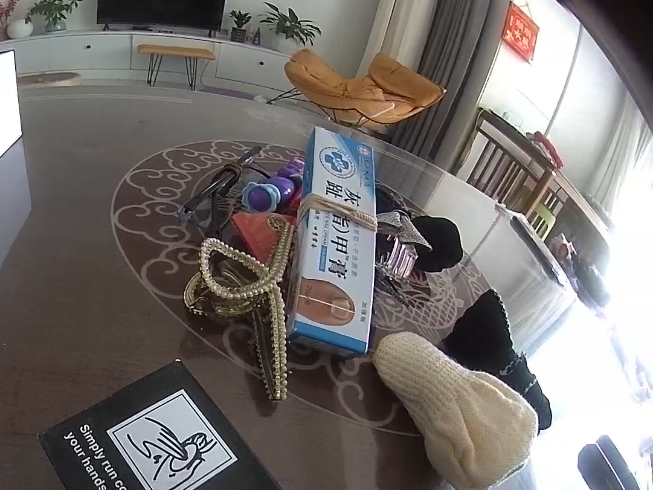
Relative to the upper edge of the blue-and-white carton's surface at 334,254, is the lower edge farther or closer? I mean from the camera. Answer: Closer.
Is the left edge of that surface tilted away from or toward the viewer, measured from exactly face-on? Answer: Toward the viewer.
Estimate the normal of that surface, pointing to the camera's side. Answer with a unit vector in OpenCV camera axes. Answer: x=0.36, y=-0.46, z=-0.81
